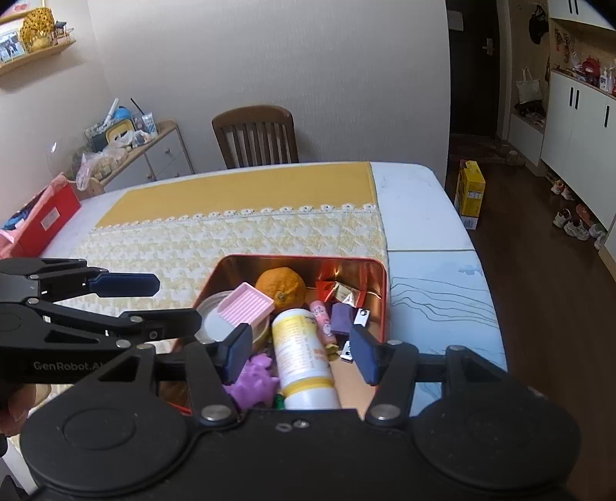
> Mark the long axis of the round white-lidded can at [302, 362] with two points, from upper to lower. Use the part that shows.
[290, 309] and [315, 415]
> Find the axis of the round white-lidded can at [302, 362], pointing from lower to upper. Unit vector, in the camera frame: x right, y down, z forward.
[-0.21, -0.62, 0.76]
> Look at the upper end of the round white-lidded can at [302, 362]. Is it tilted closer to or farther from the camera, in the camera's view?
Farther from the camera
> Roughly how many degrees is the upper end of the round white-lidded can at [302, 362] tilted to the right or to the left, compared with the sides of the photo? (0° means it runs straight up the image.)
To the left by 13 degrees
